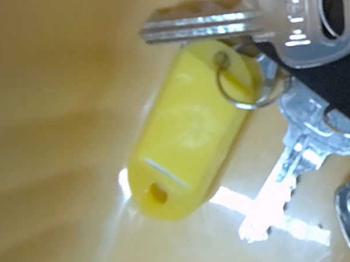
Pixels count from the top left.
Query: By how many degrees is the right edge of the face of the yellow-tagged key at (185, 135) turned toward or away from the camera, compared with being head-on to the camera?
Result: 29 degrees toward
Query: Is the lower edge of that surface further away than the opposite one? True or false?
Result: true
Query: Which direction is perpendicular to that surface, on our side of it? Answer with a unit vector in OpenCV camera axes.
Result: x=-0.48, y=0.32, z=-0.82
